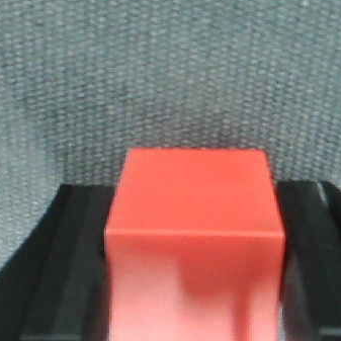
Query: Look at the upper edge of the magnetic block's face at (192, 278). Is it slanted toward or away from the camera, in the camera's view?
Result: toward
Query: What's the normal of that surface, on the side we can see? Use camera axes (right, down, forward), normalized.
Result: x=-0.03, y=0.49, z=-0.87
